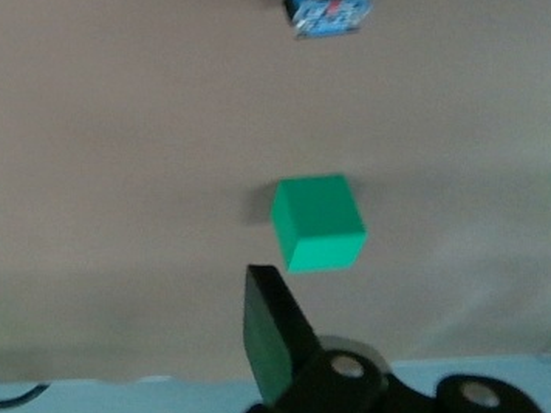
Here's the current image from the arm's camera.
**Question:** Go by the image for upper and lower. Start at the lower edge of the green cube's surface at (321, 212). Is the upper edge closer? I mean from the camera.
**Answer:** no

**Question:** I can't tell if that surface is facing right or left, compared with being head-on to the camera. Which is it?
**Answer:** right

